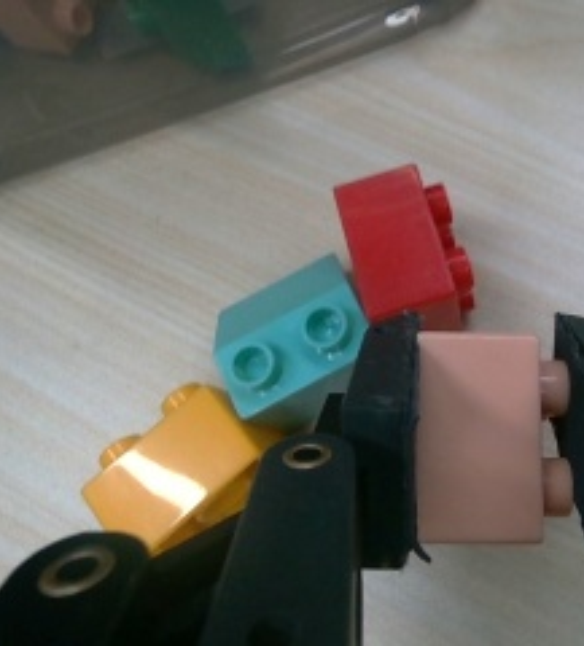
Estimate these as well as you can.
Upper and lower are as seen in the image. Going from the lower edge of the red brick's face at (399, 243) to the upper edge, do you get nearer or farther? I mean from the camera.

Farther

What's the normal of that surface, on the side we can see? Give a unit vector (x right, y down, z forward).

x=-0.28, y=-0.27, z=-0.92

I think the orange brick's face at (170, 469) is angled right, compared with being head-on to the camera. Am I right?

Nope

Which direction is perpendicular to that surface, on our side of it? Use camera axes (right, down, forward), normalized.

x=-0.28, y=-0.27, z=-0.92

